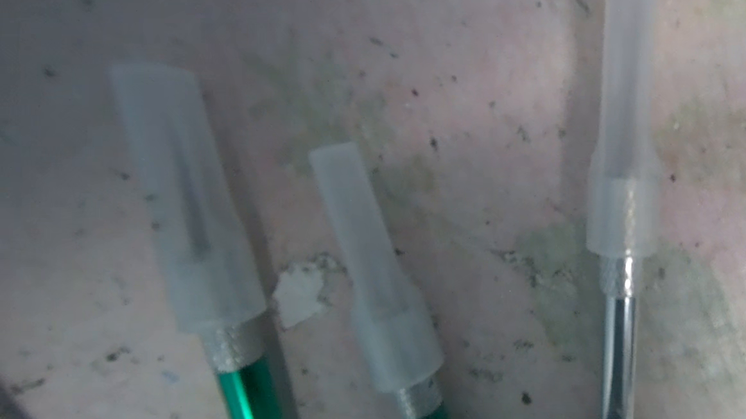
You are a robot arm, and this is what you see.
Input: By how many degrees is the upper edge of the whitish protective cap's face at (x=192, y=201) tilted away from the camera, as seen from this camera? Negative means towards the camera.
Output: -15
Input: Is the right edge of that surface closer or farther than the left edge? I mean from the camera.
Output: Closer.
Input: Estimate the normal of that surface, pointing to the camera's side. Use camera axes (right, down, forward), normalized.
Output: [-0.38, 0.21, -0.90]
